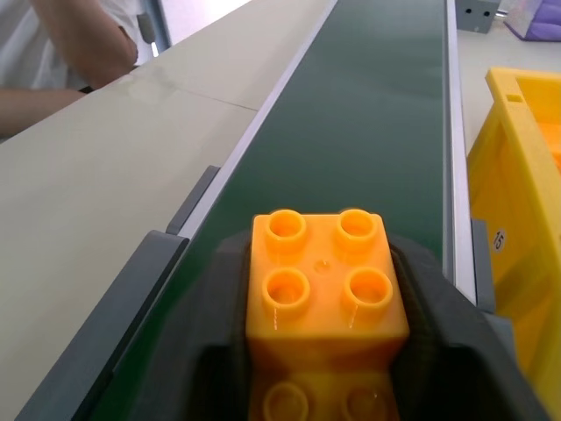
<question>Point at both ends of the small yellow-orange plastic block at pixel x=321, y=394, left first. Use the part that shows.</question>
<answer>x=250, y=396 and x=394, y=391</answer>
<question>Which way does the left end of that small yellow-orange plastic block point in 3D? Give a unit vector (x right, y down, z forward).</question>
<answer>(-1.00, -0.01, -0.07)</answer>
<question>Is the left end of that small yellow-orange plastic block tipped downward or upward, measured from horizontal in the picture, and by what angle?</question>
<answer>2° down</answer>
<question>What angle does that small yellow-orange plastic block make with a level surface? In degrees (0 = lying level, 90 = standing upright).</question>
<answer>5°</answer>
